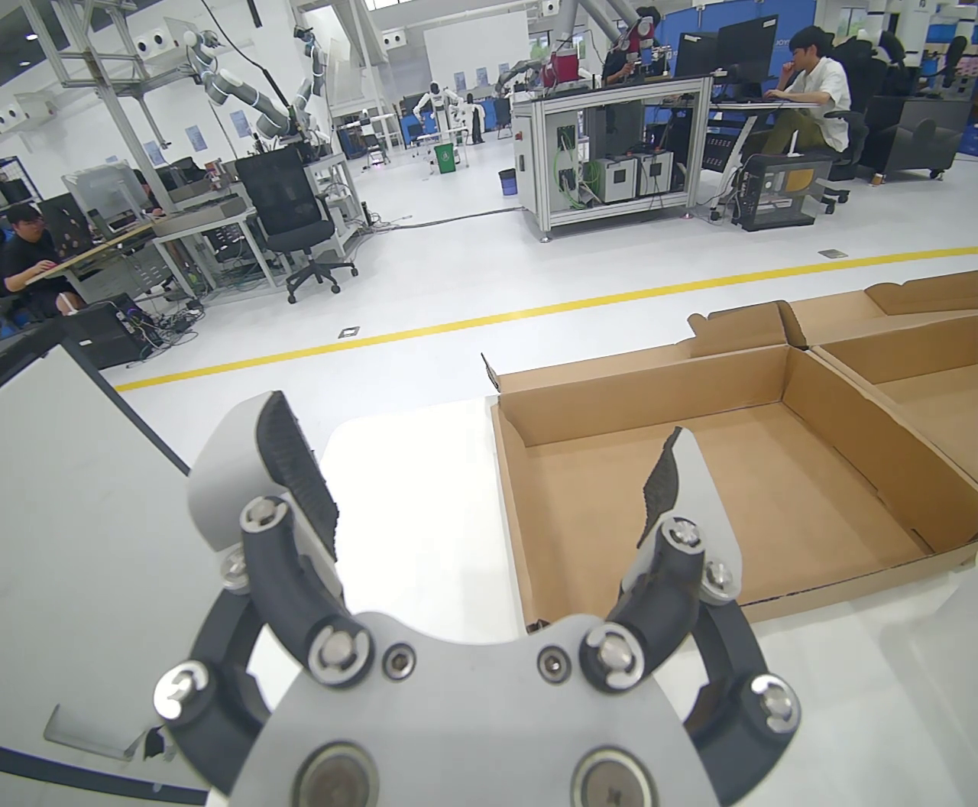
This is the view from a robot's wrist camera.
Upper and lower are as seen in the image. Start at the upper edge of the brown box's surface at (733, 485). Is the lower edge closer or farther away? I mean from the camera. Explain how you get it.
Normal (right, down, forward): [-0.16, -0.77, -0.62]
Result: Closer
